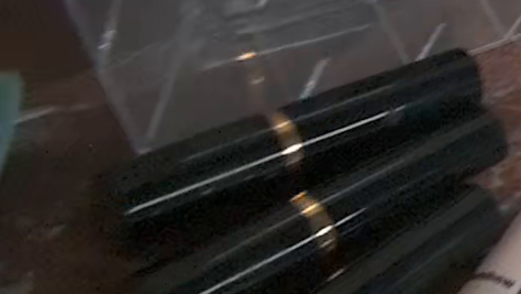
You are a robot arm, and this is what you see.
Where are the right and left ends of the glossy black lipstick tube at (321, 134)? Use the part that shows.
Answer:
(480, 76) and (115, 208)
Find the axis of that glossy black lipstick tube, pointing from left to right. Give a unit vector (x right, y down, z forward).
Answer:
x=0.91, y=-0.31, z=0.27
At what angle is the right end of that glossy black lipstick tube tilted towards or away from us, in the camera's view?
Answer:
18° away
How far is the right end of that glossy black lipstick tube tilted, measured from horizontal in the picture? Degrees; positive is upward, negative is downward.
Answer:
20
